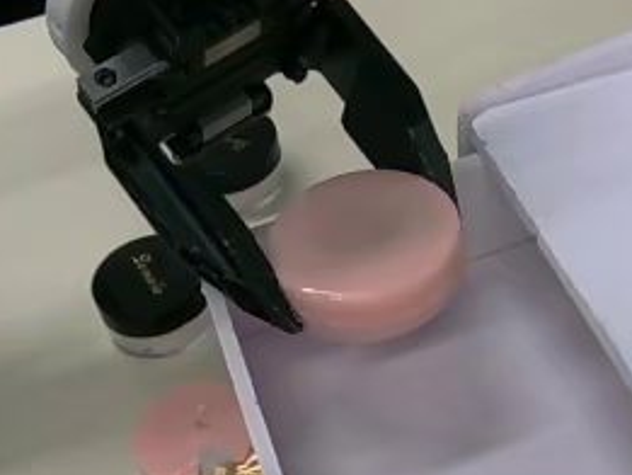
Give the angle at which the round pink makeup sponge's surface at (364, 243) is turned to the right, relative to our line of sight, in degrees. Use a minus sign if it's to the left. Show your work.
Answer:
Normal (right, down, forward): [-0.14, -0.71, -0.69]
Result: -8
